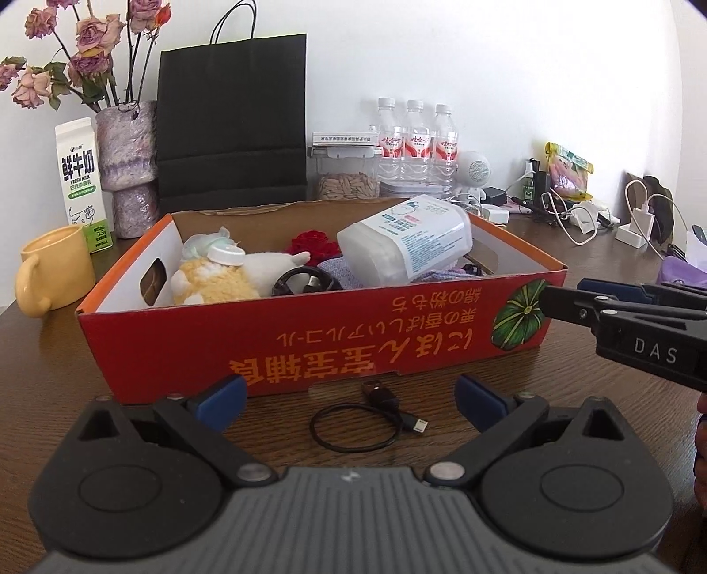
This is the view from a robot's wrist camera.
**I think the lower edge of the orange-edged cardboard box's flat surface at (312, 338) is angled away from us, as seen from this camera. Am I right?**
yes

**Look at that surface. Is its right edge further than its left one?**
yes

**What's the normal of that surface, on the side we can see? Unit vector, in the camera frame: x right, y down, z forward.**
(0.27, 0.49, -0.83)

